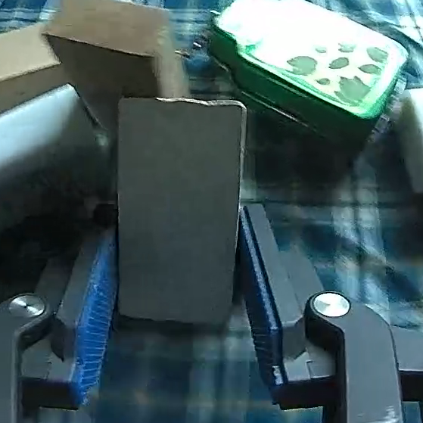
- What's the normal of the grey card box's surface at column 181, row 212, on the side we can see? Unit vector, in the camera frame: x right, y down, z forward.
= [0.00, 0.28, -0.96]
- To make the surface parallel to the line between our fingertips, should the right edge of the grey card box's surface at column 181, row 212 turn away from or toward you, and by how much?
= Turn it 4 degrees away from me
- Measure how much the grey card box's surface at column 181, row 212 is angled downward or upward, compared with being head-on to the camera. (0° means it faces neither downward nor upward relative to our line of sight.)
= 17 degrees downward
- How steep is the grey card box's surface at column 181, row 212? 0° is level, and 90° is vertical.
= 41 degrees
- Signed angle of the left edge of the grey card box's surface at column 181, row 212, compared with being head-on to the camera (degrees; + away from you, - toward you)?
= 4
